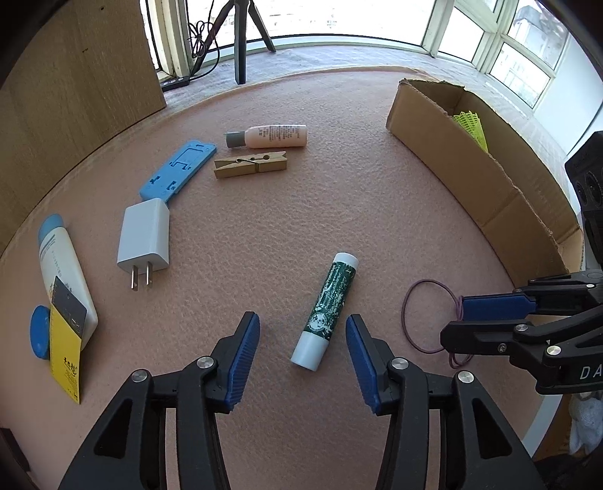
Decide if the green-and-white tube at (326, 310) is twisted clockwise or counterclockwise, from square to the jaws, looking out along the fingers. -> CW.
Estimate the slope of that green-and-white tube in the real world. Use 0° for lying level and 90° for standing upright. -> 1°.
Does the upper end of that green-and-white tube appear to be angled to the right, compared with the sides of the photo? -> Yes.
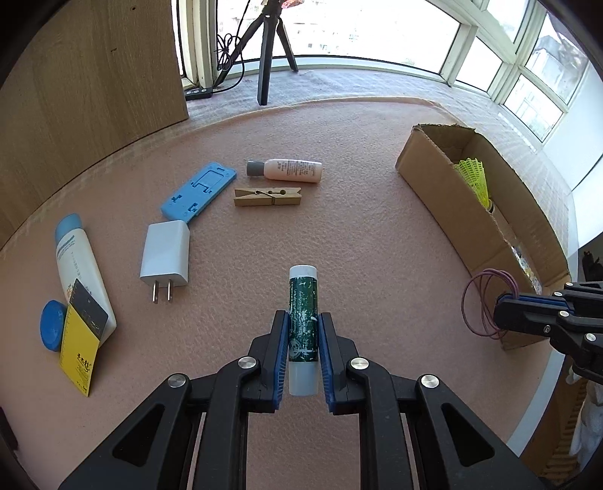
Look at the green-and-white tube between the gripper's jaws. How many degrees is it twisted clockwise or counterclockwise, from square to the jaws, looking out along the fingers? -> CCW by 1°.
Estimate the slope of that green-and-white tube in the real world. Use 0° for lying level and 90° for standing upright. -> 4°.
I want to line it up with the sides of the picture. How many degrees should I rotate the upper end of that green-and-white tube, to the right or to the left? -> Turn it right by 1°.
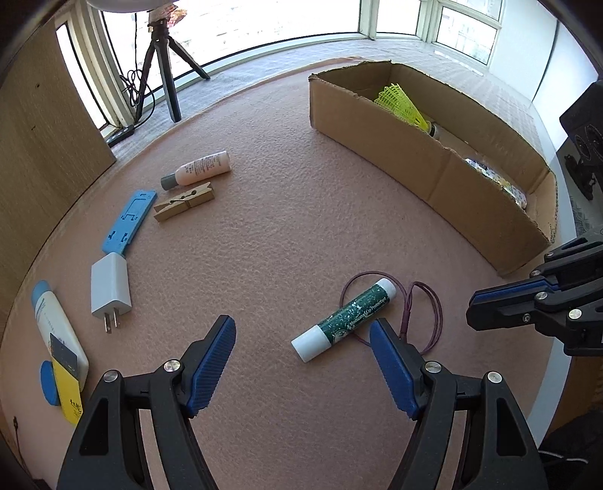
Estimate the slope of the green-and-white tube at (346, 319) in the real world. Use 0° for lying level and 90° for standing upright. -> 1°.
